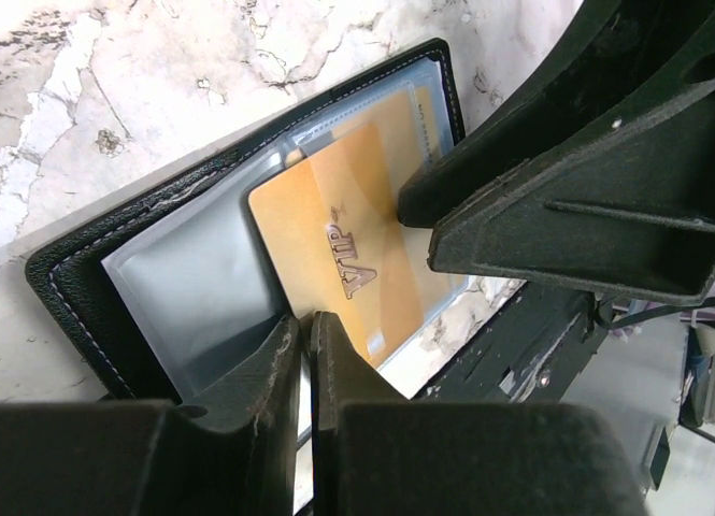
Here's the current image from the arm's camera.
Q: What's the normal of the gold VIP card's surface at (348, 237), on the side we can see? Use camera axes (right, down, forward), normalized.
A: (0.72, 0.12, -0.69)
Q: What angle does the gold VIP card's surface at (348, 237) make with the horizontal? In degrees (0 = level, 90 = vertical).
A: 3 degrees
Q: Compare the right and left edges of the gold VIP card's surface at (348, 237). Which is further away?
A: right
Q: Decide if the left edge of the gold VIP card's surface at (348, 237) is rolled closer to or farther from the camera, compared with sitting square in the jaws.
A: closer
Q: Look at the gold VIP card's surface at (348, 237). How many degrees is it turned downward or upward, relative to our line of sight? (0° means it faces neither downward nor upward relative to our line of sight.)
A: 7 degrees down
